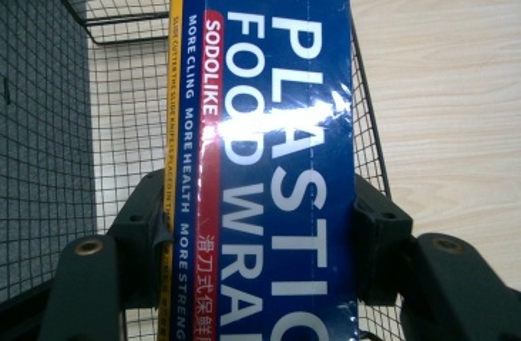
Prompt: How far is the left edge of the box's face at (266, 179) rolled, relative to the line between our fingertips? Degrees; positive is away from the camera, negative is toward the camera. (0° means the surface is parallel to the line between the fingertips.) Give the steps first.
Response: Normal (right, down, forward): (0.29, -0.14, -0.95)
Line between the fingertips: (0.99, 0.00, 0.13)
Result: -9

